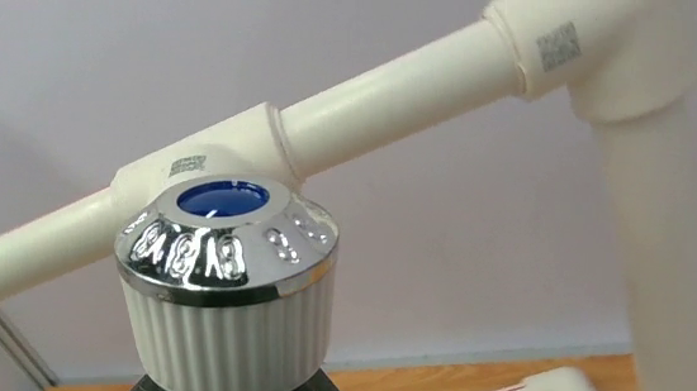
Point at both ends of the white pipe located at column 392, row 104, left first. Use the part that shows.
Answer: column 287, row 151 and column 512, row 50
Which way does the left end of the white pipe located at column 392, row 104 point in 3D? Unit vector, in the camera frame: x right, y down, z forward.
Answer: x=-0.92, y=0.38, z=-0.08
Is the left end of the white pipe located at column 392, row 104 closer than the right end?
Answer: yes
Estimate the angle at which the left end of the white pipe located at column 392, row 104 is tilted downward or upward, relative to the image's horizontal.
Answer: 24 deg down
